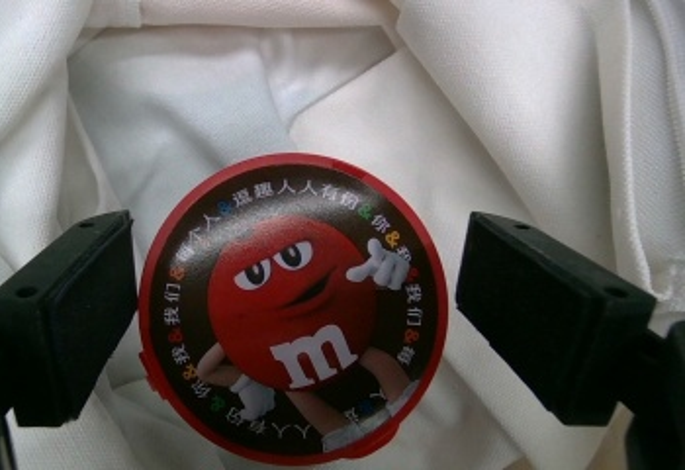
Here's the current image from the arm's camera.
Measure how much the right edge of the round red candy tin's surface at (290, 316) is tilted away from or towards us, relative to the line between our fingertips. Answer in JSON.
{"direction": "away", "degrees": 1}

